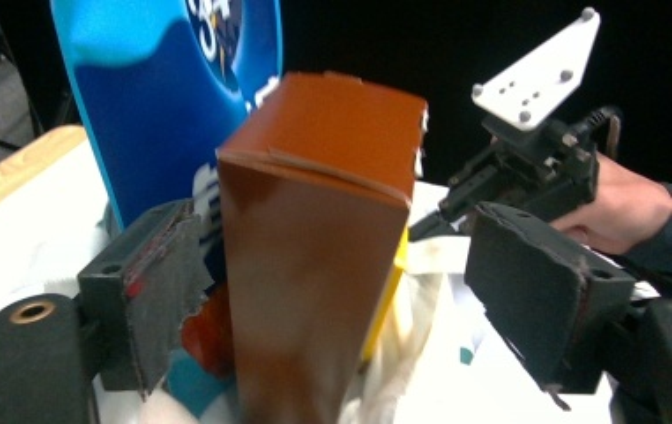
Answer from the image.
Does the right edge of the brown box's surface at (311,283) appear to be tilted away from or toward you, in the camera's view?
toward
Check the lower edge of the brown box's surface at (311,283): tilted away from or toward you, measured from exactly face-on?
away
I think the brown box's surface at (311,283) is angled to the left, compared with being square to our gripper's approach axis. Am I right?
yes
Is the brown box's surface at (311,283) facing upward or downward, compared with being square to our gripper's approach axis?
down
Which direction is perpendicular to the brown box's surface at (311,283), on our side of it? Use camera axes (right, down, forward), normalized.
[-0.20, 0.61, -0.77]
